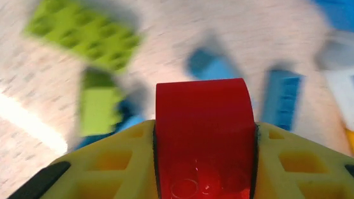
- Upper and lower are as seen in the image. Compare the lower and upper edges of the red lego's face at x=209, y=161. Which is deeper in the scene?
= lower
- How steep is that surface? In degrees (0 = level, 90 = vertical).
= 25 degrees
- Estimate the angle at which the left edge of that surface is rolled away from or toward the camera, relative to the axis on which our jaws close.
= toward by 7 degrees
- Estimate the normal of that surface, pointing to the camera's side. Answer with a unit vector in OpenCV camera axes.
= [-0.01, 0.27, -0.96]
